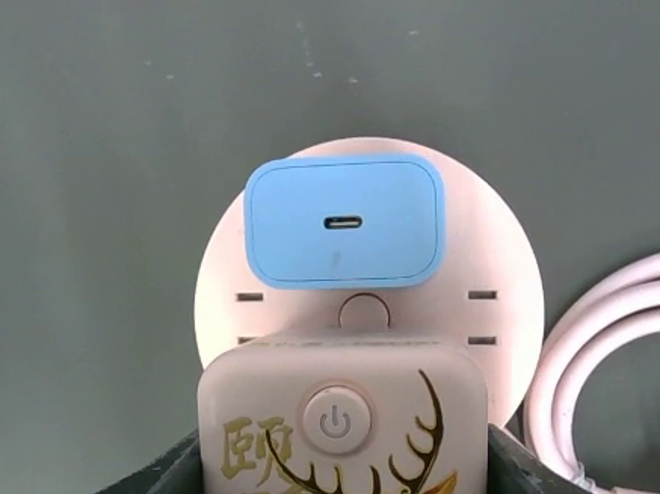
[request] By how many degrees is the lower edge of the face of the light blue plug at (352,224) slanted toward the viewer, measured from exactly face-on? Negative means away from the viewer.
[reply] 5
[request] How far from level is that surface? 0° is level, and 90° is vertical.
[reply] 3 degrees
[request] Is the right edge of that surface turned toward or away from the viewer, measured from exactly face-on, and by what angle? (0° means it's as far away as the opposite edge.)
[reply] 7 degrees toward the viewer
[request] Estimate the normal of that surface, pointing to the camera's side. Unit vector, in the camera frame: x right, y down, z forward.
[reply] [-0.16, -0.05, -0.99]
